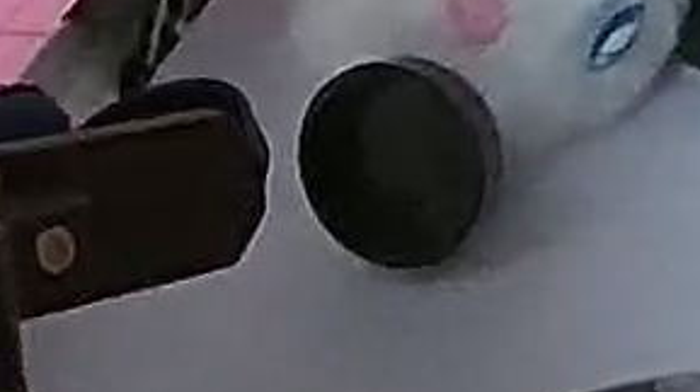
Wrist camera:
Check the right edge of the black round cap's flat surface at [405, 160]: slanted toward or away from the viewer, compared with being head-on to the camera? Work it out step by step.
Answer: Normal (right, down, forward): x=-0.43, y=0.19, z=-0.88
Result: toward the viewer
